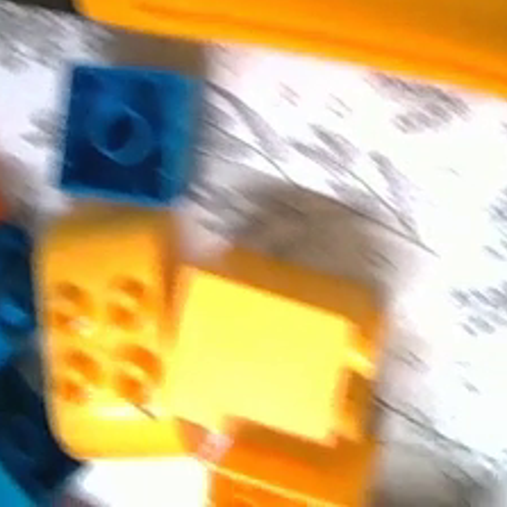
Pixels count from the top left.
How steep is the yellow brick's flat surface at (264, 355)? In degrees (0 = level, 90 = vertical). 3°
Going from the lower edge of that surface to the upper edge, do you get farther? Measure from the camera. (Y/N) N
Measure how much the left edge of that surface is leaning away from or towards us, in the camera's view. away from us by 14°
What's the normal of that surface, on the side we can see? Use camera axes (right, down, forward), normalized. x=-0.25, y=0.15, z=-0.96
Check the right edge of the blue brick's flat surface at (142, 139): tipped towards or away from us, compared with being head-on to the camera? towards us
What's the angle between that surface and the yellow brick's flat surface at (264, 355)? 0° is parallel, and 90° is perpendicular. 3°
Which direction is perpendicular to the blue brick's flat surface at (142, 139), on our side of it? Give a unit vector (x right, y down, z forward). x=-0.30, y=0.17, z=-0.94
